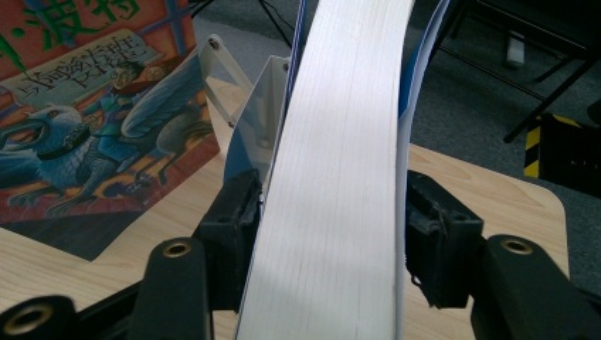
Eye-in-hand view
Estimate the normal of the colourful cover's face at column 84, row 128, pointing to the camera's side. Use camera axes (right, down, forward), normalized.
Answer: [0.76, 0.60, -0.24]
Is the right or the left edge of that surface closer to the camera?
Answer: The left edge.
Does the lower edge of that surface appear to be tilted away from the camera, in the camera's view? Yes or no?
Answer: Yes.
